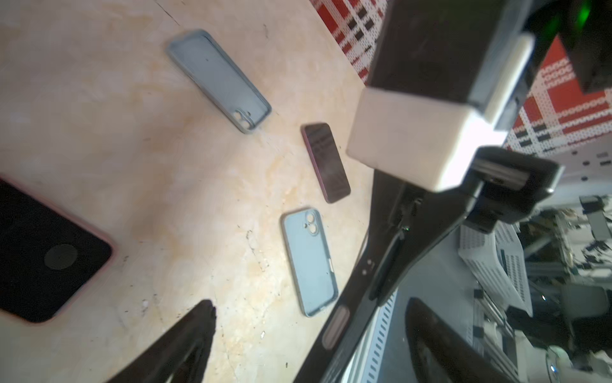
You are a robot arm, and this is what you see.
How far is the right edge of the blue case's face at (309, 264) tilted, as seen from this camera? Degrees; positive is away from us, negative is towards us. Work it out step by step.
Normal (right, down, forward): [0.58, -0.24, -0.78]
Result: 37
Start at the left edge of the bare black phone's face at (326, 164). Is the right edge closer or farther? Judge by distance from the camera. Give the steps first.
Normal (right, down, forward): [0.57, -0.19, -0.80]
Result: Farther.
